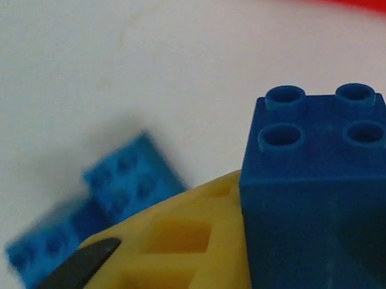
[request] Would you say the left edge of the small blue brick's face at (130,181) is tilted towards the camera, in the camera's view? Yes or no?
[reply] No
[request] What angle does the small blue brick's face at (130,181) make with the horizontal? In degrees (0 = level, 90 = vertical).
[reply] 4 deg
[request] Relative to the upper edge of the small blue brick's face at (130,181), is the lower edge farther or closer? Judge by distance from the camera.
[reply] Farther
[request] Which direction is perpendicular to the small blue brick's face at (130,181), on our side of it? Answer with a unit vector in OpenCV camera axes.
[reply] x=-0.20, y=0.29, z=-0.93
